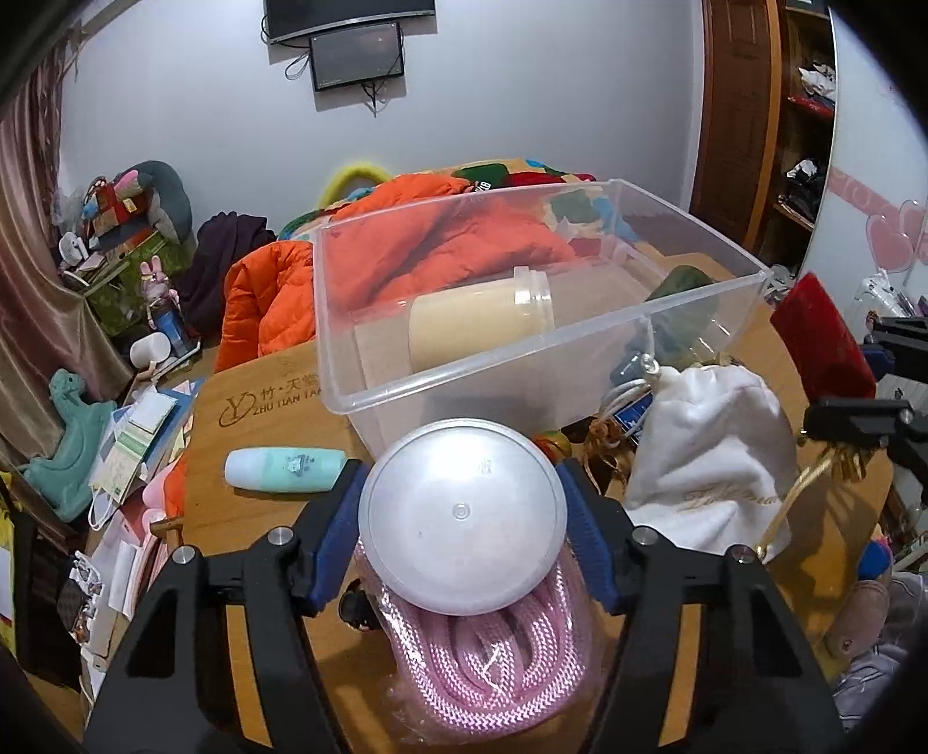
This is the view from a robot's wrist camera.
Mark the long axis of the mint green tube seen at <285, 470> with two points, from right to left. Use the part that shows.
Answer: <347, 469> and <224, 469>
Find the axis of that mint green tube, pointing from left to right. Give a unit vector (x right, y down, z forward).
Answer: x=0.99, y=-0.08, z=0.06
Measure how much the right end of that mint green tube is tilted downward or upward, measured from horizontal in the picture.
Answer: 0 degrees.
